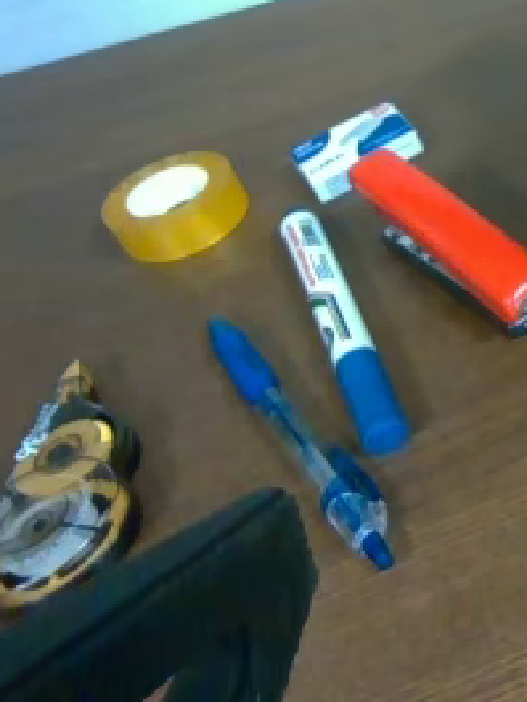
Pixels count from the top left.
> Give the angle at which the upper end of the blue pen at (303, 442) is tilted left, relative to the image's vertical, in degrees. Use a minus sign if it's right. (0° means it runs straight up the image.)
38
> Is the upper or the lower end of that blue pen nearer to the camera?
Lower.
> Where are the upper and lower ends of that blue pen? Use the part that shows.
(208, 320) and (397, 560)
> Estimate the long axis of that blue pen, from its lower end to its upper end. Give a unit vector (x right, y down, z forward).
[-0.38, -0.51, 0.77]
